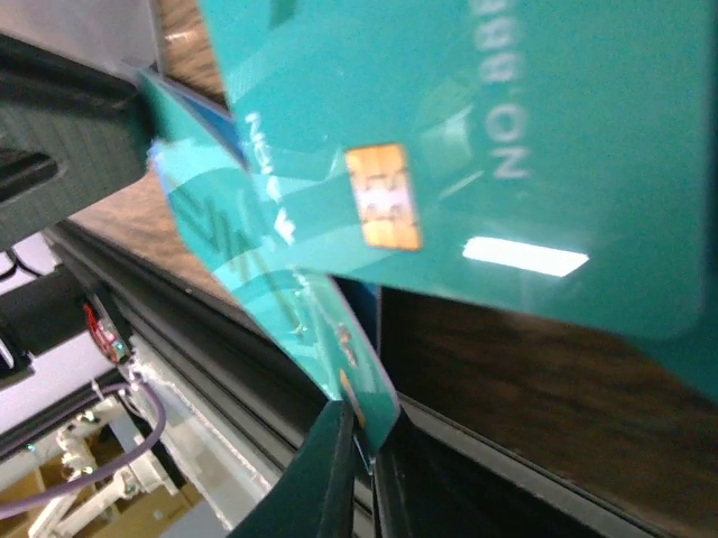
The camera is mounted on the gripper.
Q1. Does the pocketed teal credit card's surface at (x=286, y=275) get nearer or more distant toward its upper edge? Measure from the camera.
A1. nearer

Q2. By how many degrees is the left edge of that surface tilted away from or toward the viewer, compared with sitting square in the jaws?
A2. away from the viewer by 48 degrees

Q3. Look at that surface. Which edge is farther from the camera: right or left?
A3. the left edge

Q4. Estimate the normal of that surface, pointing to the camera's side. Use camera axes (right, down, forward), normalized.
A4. x=-0.74, y=0.43, z=-0.51

